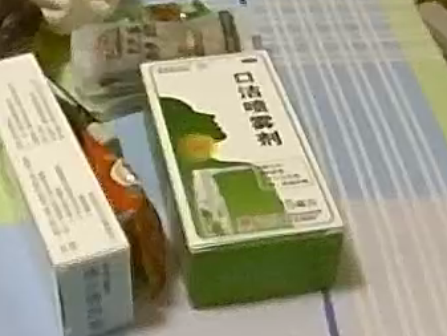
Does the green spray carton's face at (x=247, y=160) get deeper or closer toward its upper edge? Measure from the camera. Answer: deeper
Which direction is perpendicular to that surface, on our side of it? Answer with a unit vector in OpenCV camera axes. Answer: [0.02, -0.76, -0.65]
